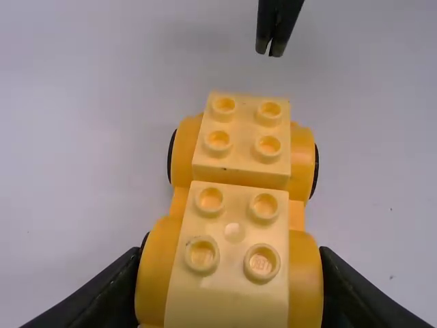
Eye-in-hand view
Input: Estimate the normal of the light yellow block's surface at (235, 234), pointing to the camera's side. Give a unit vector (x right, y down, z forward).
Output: [0.01, -0.51, -0.86]
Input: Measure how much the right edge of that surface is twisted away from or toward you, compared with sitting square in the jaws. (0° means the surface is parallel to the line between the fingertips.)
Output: 2° away
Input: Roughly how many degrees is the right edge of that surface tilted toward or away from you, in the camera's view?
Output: 4° away
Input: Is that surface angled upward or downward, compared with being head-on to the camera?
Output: up
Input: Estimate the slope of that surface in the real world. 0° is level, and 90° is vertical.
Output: 2°
